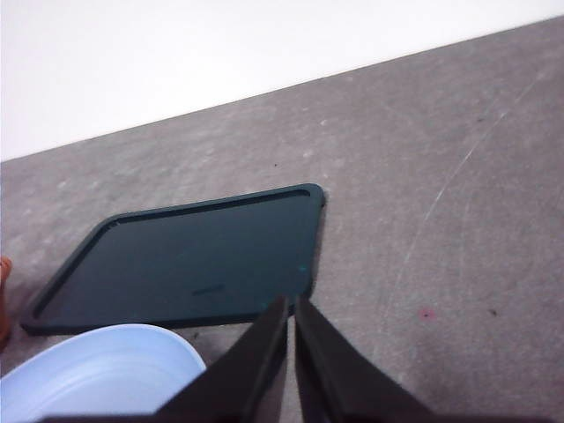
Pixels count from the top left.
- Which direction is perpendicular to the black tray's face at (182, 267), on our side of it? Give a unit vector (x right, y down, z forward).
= x=-0.29, y=-0.79, z=-0.54
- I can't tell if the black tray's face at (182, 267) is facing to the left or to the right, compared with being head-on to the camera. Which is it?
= left
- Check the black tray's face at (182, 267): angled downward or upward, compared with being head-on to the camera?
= up
